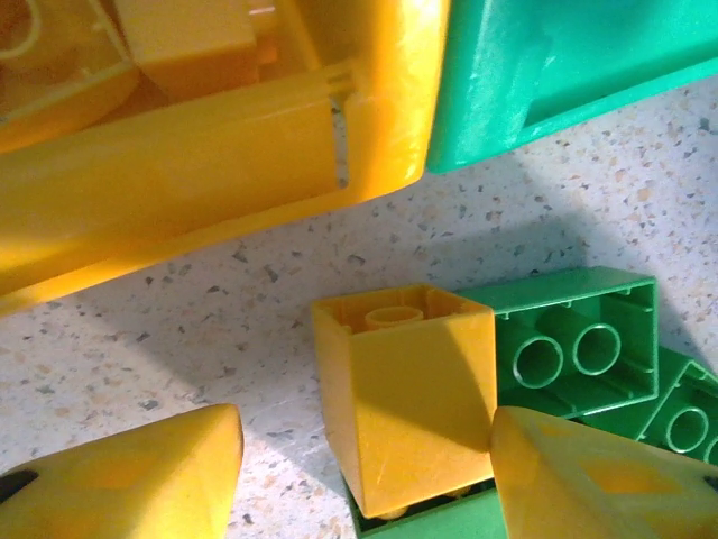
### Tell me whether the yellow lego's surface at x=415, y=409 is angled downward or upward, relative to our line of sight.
Down

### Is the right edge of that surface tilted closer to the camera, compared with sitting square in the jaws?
Nope

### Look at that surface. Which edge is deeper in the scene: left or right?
Right

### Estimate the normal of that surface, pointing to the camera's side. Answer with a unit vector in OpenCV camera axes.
x=0.24, y=0.13, z=-0.96

